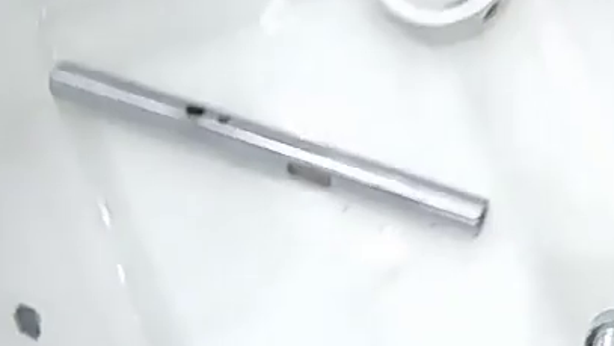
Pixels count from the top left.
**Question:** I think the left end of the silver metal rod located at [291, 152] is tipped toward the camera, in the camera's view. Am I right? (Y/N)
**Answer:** N

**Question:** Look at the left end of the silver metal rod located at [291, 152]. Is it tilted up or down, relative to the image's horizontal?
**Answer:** up

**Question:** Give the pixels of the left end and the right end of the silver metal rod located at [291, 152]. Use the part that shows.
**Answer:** [49, 75] and [485, 216]

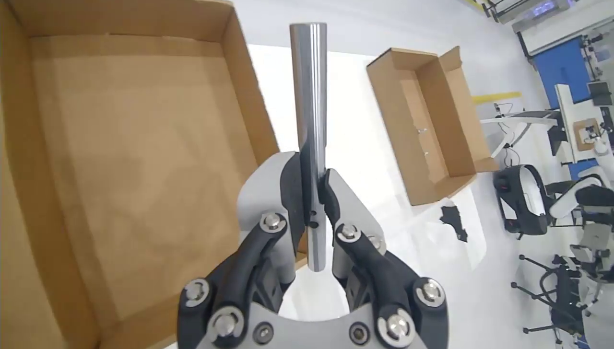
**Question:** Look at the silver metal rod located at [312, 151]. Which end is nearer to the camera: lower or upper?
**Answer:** the upper end

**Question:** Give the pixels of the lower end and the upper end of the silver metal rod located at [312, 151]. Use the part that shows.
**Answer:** [315, 271] and [308, 22]

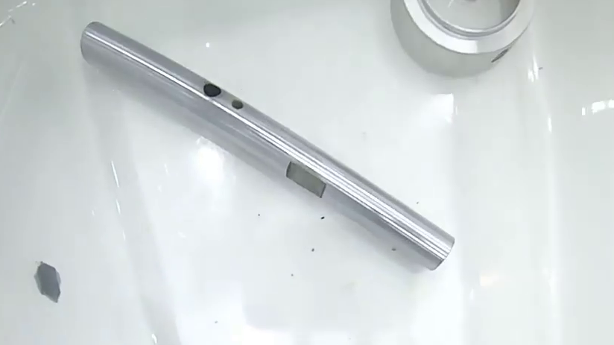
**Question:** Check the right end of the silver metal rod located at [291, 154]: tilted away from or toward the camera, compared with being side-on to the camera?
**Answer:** toward the camera

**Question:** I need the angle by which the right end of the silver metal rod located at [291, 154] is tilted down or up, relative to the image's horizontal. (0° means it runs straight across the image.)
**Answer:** down by 32°

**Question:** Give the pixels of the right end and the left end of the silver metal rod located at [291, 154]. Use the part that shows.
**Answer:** [446, 257] and [83, 32]

